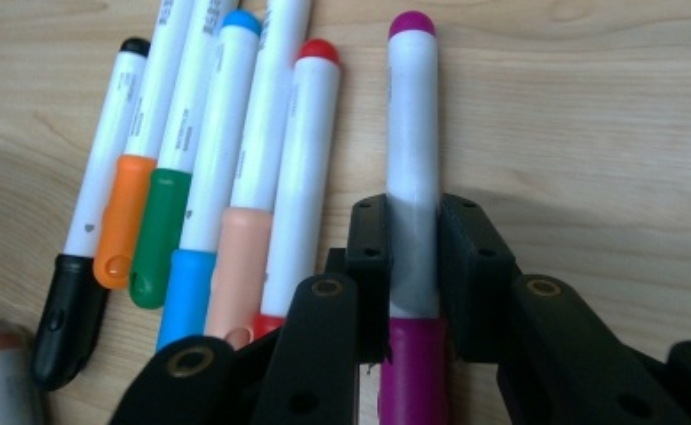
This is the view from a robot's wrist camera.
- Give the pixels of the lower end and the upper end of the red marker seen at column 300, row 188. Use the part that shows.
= column 278, row 333 and column 323, row 39
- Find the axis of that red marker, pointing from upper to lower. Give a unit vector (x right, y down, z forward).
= x=-0.13, y=0.98, z=-0.18
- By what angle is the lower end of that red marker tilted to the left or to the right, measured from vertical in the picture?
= 9° to the left.
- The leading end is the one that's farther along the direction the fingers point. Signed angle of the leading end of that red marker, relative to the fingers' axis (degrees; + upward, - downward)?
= 61
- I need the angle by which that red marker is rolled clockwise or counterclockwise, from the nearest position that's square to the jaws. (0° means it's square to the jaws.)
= 7° clockwise.
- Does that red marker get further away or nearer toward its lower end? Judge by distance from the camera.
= Nearer.
